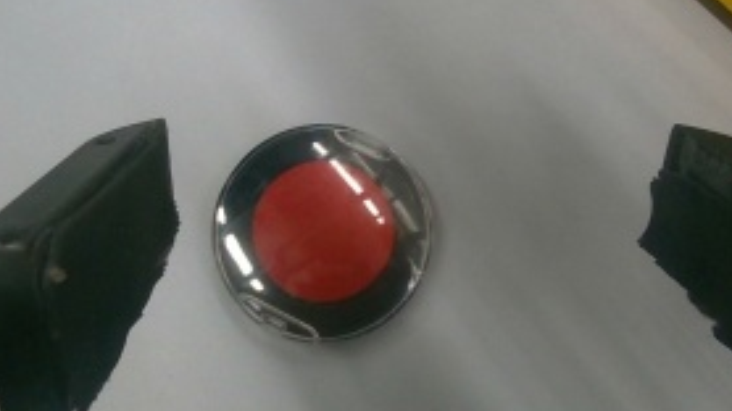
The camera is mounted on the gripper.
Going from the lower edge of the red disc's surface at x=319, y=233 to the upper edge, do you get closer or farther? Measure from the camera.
Farther.
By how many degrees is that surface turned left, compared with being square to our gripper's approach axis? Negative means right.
-1
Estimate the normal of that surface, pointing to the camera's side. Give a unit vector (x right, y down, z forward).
[0.04, -0.22, -0.97]
